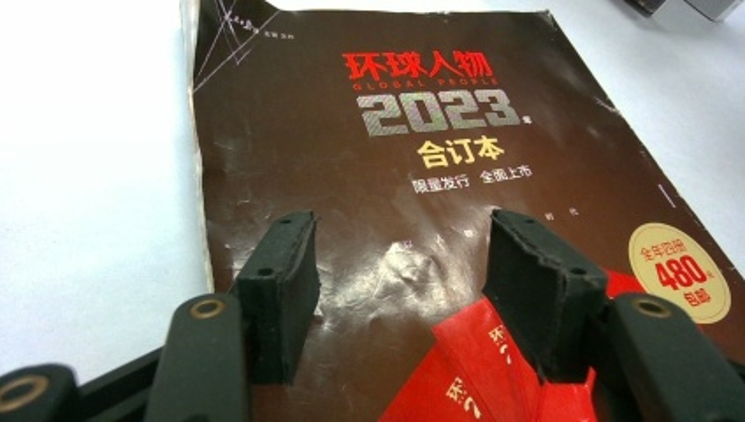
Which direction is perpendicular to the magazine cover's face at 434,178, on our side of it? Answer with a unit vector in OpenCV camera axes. [0.22, -0.48, -0.85]
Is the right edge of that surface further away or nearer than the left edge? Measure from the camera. further away
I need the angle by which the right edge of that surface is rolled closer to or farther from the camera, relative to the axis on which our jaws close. 12 degrees farther from the camera
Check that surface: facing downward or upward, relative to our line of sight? upward
